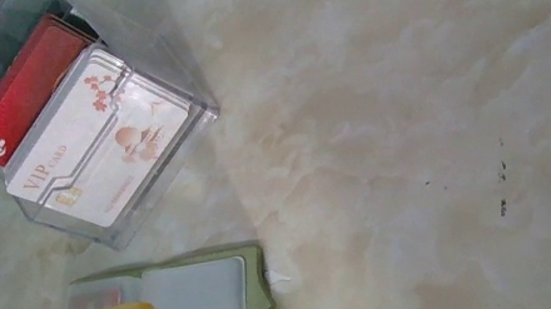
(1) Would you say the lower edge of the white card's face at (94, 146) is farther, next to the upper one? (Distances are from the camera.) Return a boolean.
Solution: true
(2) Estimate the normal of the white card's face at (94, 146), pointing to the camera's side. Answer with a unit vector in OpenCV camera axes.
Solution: x=0.13, y=0.39, z=-0.91
